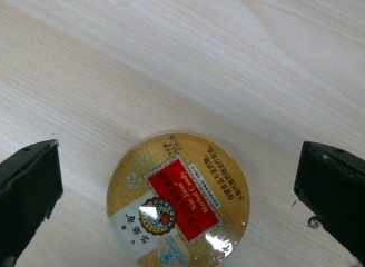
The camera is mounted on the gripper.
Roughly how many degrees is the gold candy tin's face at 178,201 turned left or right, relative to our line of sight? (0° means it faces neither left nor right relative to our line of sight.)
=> right by 4°
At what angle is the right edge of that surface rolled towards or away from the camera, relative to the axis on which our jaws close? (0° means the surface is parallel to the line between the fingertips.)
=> towards by 2°
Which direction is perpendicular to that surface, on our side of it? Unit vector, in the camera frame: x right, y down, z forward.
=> [0.08, -0.05, -1.00]
